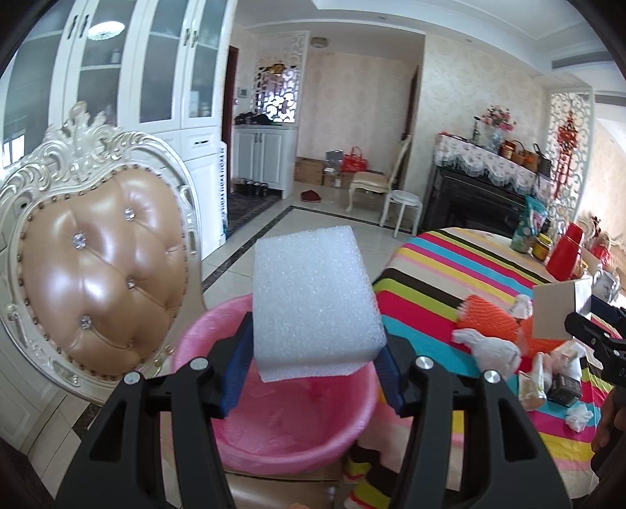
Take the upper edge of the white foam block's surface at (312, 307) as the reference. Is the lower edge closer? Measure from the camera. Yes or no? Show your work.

Normal (right, down, forward): x=-0.05, y=-0.65, z=-0.76
Result: Yes.

